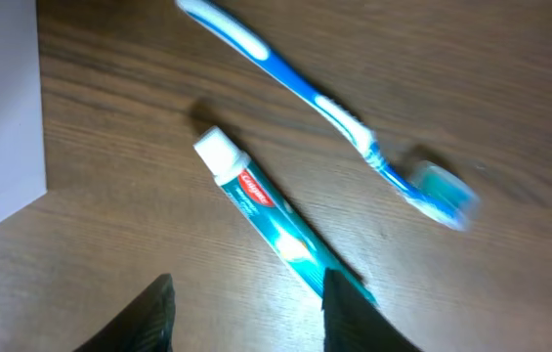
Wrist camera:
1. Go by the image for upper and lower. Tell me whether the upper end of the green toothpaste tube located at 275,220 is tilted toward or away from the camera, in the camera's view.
toward
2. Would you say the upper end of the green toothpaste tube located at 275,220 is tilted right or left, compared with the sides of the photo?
left
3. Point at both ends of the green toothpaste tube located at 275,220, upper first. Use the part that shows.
203,134 and 357,318
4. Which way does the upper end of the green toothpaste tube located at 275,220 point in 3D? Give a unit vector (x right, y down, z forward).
x=-0.58, y=-0.73, z=-0.36
